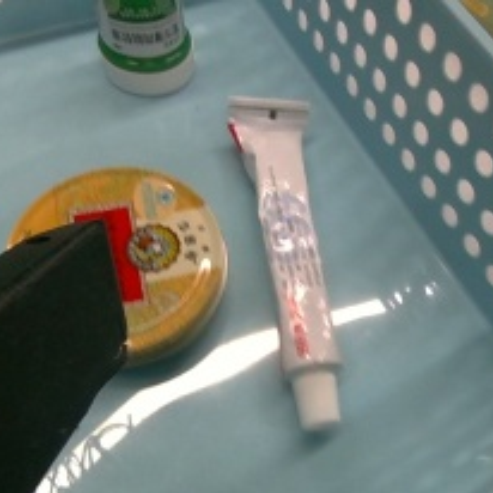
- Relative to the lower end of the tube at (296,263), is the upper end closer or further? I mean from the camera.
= Further.
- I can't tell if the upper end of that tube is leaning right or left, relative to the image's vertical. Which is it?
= Left.
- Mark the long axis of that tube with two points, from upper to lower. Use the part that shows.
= (268,92) and (324,429)
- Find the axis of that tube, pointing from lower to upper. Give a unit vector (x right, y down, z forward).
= (-0.09, -0.85, 0.53)
